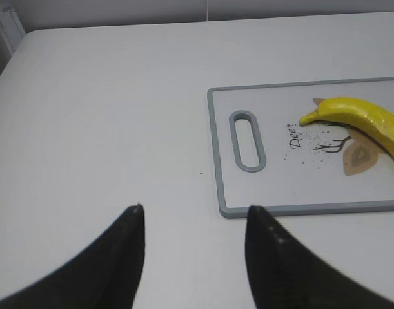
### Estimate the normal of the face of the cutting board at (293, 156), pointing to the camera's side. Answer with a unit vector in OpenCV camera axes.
(-0.05, -0.63, -0.78)

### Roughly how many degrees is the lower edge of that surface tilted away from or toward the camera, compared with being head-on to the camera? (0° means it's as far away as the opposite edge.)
39° toward.

